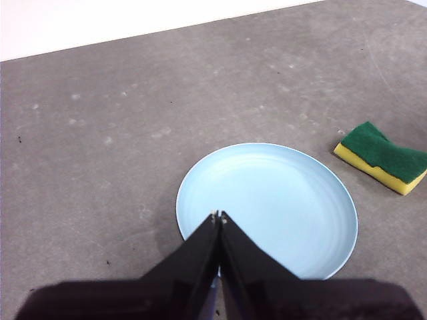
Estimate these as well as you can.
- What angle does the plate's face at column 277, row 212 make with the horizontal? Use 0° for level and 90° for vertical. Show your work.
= Normal (right, down, forward): [-0.01, -0.70, -0.72]
Up: [0.00, -0.71, -0.70]
Result: 1°
